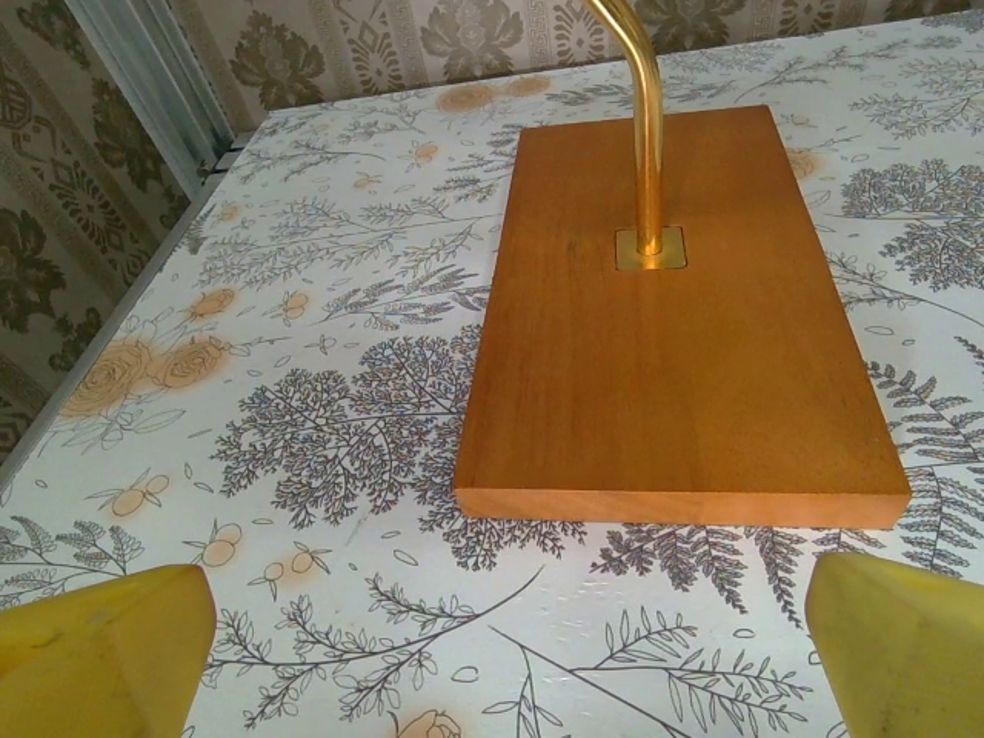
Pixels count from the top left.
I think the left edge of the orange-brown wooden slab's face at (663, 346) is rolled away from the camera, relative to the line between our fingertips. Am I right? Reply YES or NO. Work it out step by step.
Normal (right, down, forward): x=-0.18, y=-0.66, z=-0.73
Line between the fingertips: x=1.00, y=-0.02, z=-0.02
Result: YES
